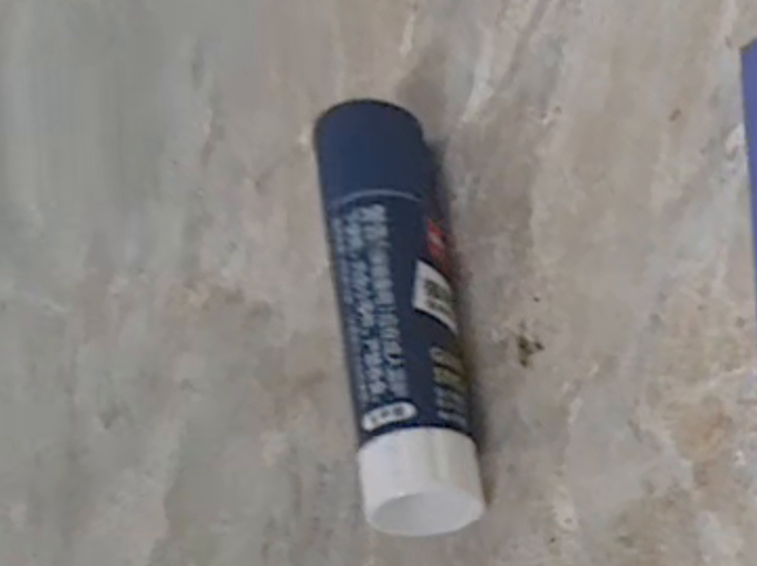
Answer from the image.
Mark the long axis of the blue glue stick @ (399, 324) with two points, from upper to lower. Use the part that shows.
(369, 99) and (428, 536)
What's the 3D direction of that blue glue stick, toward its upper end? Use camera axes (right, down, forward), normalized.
[-0.08, -0.86, 0.51]
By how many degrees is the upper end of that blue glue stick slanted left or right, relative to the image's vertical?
left by 8°
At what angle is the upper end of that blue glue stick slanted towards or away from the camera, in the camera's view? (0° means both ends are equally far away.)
away from the camera by 29°
